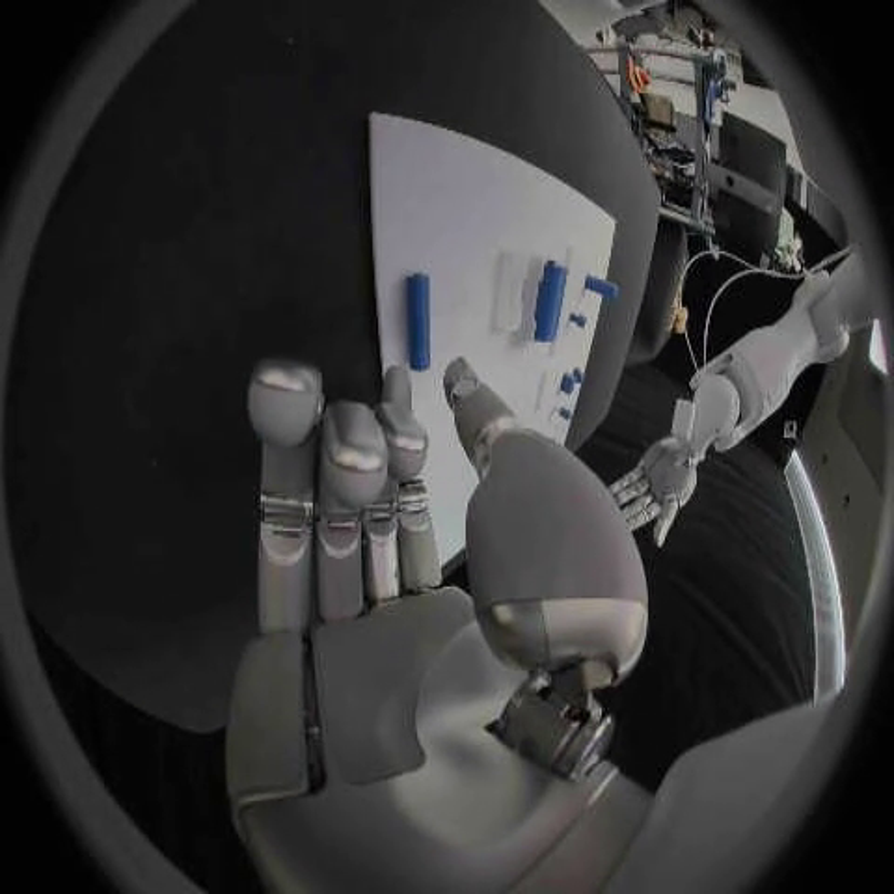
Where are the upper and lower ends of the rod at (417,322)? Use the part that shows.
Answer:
(417,272) and (418,371)
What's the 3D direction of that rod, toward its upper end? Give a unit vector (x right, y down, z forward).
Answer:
(0.04, -0.78, -0.62)
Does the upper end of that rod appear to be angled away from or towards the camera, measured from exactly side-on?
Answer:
Towards the camera
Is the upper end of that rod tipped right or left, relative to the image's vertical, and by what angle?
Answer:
1 degree left
